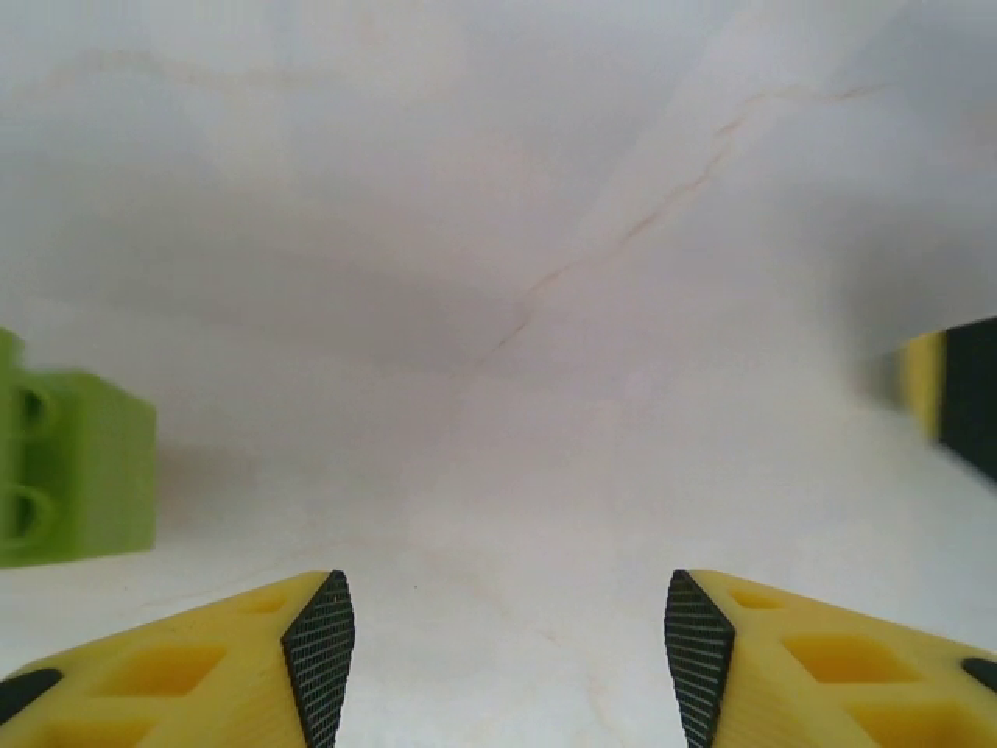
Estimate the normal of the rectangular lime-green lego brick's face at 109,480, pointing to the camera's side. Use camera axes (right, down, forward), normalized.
(0.96, -0.02, 0.28)
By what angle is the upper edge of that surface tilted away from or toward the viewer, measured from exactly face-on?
5 deg away
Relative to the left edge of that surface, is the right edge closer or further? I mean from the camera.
further
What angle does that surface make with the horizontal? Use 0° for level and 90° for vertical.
87 deg
